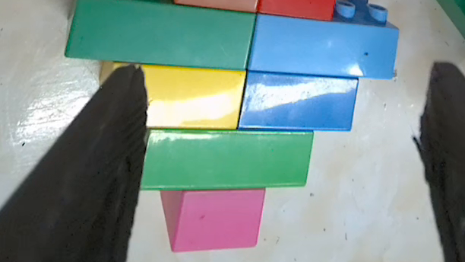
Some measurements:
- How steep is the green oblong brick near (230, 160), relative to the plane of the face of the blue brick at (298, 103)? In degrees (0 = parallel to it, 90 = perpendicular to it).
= 2 degrees
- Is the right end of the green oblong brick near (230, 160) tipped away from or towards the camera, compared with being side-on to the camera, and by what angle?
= away from the camera by 20 degrees
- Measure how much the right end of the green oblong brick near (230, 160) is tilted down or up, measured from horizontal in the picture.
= 0 degrees
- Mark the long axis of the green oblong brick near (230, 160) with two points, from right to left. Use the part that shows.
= (314, 161) and (143, 159)
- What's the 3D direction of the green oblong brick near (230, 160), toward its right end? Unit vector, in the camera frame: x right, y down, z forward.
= [0.94, 0.04, 0.34]
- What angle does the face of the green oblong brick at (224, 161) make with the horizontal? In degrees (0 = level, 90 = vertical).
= 0 degrees
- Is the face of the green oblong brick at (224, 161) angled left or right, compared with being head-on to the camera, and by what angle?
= right by 18 degrees
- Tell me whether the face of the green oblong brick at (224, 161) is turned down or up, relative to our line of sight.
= down
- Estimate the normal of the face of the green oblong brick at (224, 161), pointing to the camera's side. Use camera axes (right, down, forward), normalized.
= [0.29, 0.44, -0.85]
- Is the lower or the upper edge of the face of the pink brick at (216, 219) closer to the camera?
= the upper edge
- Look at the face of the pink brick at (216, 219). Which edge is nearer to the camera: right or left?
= the left edge
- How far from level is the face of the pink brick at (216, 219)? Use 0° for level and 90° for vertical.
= 1 degree
